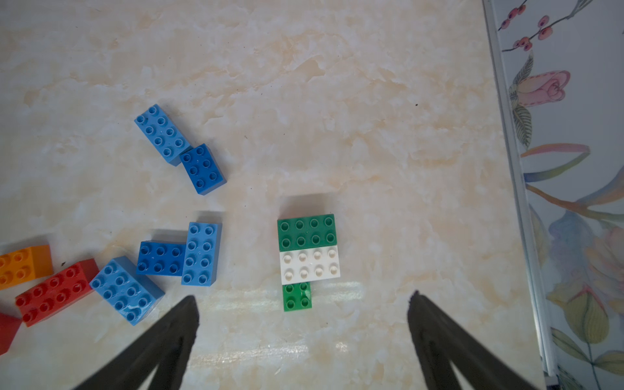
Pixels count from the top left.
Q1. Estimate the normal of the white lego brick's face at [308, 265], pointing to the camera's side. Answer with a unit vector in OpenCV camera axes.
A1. (0.12, -0.13, -0.99)

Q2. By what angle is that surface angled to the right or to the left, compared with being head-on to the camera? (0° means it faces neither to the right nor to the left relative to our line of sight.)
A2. 6 degrees to the right

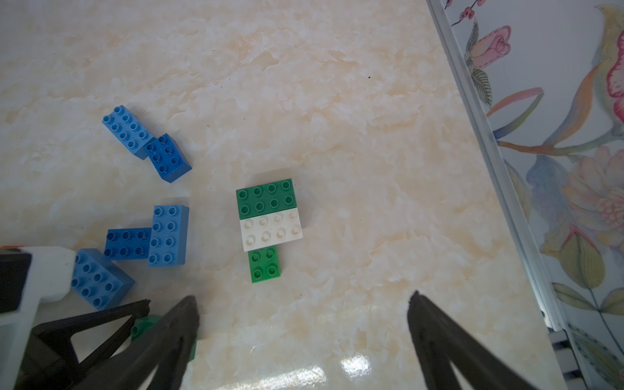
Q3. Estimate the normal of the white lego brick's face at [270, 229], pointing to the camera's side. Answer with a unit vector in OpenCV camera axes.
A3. (0.07, -0.23, -0.97)

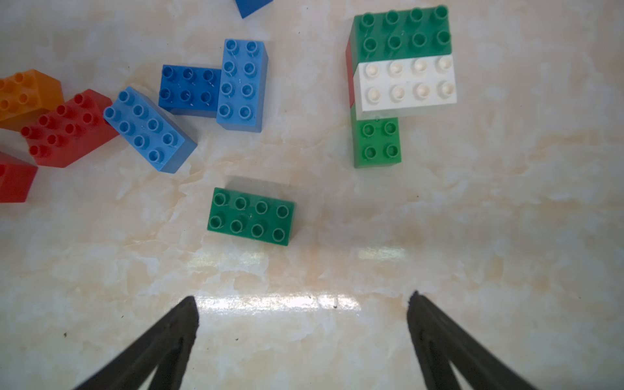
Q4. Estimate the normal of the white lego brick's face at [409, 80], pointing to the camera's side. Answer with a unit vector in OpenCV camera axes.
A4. (-0.02, -0.02, -1.00)

